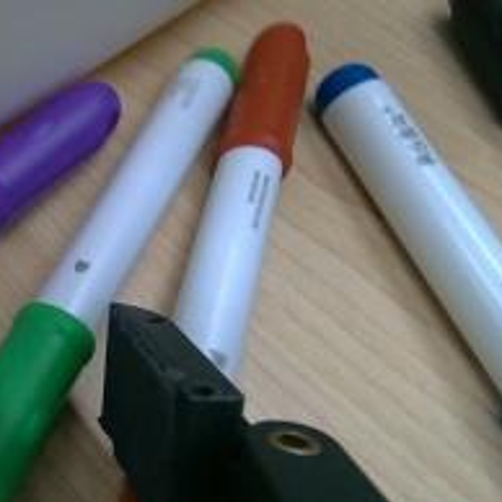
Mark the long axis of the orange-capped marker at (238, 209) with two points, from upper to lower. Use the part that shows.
(284, 24) and (197, 370)
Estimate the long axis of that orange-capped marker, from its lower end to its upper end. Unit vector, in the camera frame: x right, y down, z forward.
[0.16, -0.81, 0.56]
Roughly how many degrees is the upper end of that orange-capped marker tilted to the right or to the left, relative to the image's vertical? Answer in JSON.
{"direction": "right", "degrees": 14}
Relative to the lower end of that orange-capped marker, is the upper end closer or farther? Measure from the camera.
farther
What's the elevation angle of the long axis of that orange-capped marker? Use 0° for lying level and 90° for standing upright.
1 degree
